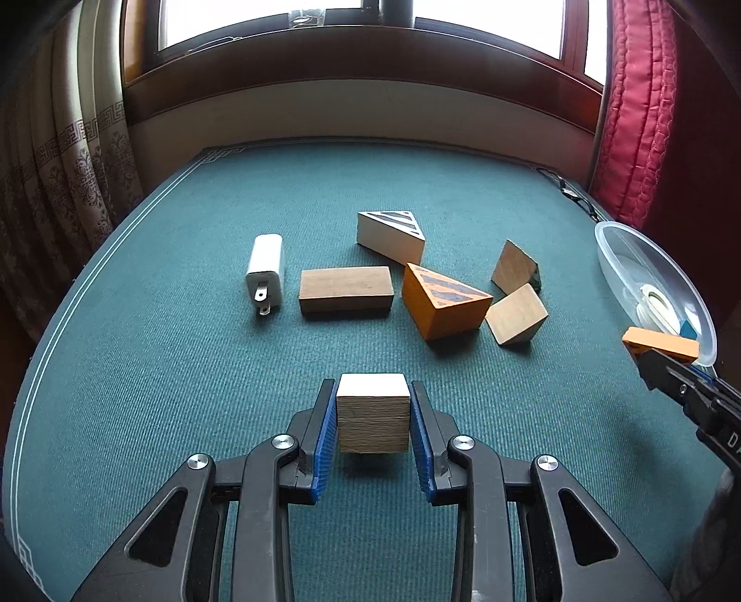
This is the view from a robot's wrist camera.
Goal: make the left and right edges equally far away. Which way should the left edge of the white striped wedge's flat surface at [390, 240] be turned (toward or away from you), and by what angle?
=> turn it 37° toward me
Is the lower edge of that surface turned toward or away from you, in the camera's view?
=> away
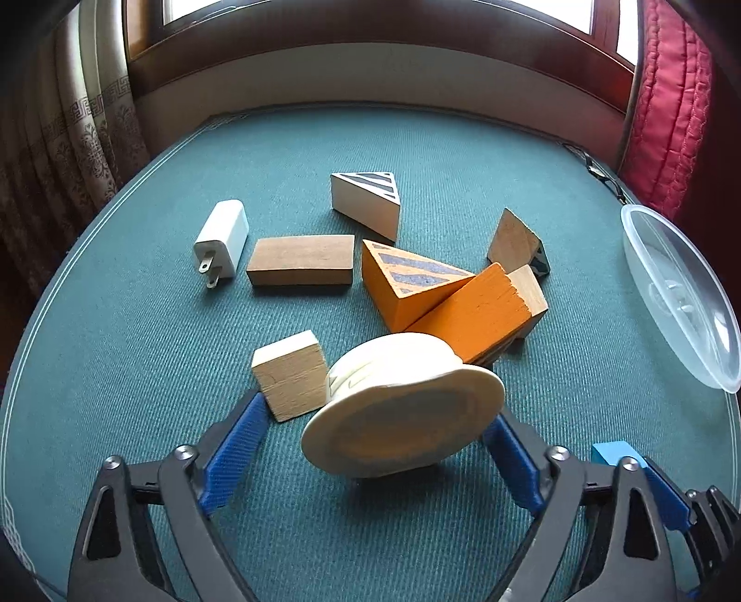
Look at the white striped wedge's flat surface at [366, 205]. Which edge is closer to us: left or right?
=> right
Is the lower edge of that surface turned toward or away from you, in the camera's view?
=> away
